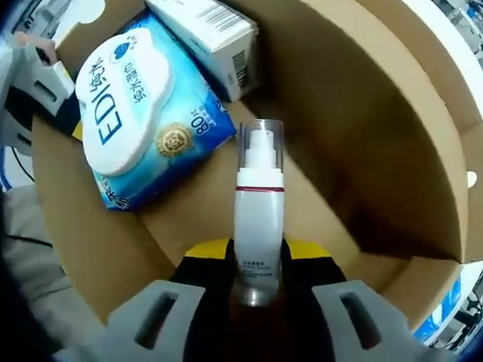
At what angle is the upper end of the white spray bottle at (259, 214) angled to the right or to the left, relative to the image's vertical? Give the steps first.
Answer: Ends: upper (263, 120); lower (254, 305)
Result: 3 degrees to the right
